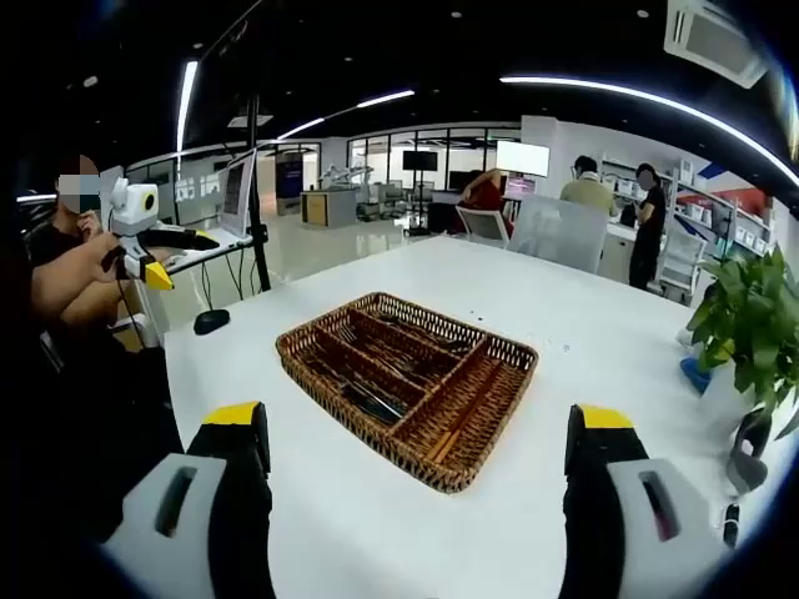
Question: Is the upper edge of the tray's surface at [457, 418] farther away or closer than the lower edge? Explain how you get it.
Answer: Normal (right, down, forward): (0.00, -0.88, -0.47)
Result: farther away

